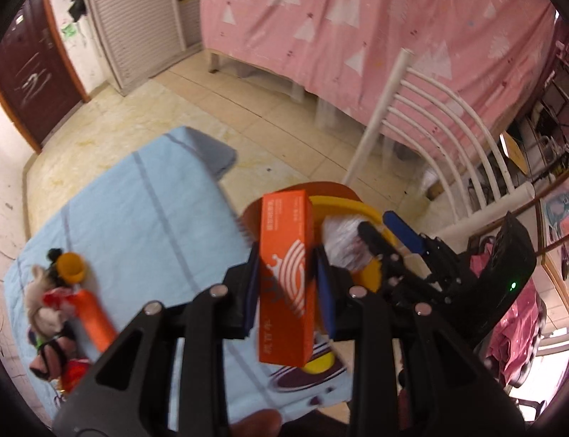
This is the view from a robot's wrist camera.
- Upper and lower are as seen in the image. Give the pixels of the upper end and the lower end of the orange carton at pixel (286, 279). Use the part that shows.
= (285, 190) and (287, 367)
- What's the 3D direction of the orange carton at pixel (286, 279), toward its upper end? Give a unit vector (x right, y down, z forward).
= [0.00, -0.97, 0.25]
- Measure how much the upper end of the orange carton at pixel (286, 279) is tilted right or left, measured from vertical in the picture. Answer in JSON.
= {"direction": "none", "degrees": 0}
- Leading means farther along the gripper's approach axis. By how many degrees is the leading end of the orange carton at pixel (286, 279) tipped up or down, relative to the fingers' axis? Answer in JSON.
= {"direction": "up", "degrees": 55}
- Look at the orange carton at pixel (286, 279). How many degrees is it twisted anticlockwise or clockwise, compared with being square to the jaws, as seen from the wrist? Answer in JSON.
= {"direction": "anticlockwise", "degrees": 1}
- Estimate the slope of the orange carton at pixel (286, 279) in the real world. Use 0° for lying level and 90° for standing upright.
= 7°.
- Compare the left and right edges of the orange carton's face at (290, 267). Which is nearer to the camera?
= Right.
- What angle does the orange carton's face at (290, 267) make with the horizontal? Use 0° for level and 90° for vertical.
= 19°.
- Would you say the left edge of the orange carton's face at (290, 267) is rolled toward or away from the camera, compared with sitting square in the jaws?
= Away.
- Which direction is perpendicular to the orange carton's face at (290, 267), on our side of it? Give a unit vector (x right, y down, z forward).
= [-0.25, -0.27, -0.93]
